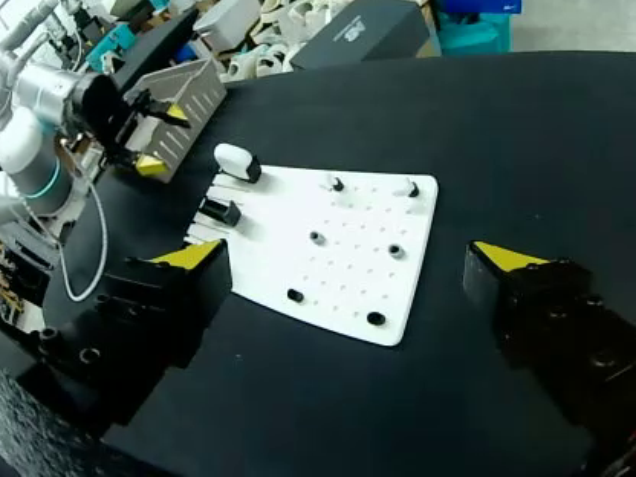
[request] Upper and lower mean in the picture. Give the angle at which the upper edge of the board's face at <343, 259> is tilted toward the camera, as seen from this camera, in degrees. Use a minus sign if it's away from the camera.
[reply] -20
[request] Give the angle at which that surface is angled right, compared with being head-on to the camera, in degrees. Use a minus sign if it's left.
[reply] -25
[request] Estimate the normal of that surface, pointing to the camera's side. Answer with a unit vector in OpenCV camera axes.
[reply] (-0.46, -0.38, -0.81)
